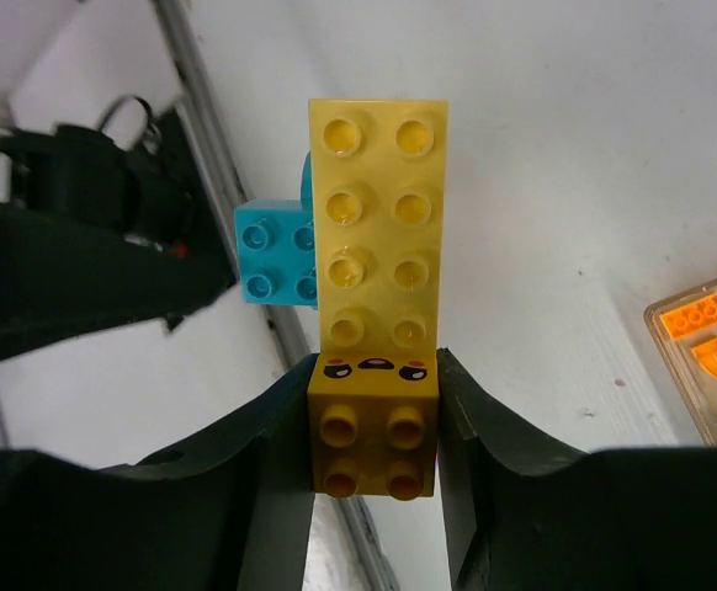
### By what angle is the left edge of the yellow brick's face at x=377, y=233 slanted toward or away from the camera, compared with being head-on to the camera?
1 deg away from the camera.

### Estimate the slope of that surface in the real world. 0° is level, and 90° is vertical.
34 deg.

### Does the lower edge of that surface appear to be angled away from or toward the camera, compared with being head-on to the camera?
Away from the camera.

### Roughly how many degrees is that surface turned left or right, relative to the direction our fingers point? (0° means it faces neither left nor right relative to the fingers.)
1 deg right.

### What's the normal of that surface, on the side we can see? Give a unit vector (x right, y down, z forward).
x=-0.06, y=0.31, z=-0.95

